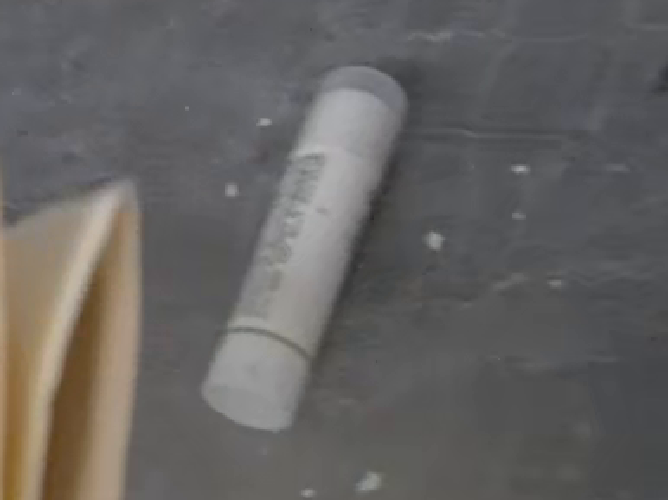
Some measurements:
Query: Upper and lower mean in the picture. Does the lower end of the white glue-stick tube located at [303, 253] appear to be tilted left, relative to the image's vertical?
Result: Yes.
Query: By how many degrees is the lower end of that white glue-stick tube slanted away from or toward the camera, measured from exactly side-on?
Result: 28 degrees toward.
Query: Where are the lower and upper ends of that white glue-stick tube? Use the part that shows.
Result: [240, 424] and [371, 67]
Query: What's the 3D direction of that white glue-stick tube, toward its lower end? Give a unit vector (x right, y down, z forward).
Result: x=-0.29, y=0.84, z=-0.47
